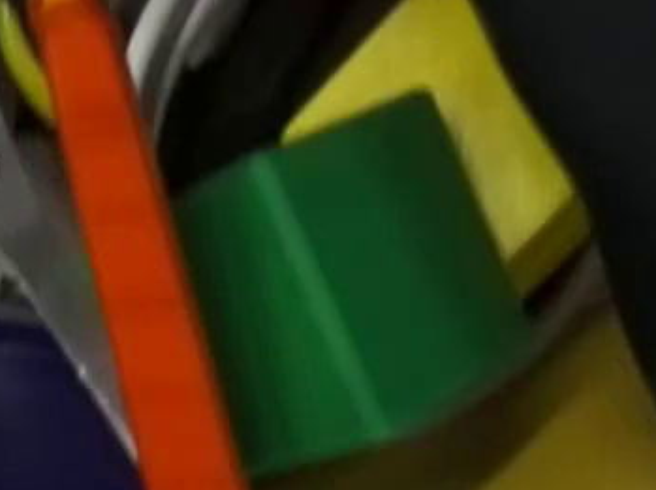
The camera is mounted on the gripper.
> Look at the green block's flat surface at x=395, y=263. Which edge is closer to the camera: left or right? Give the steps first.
Normal (right, down, forward): (0.70, -0.32, -0.64)
Result: left
